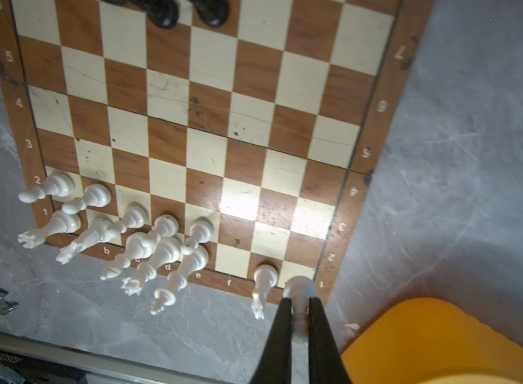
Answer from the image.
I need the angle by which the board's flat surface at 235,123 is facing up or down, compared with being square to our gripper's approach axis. 6° up
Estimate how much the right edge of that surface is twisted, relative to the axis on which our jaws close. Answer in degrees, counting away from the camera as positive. -5
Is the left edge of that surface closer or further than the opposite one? Further
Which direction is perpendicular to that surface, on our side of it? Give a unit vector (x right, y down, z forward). [-0.24, 0.38, -0.89]
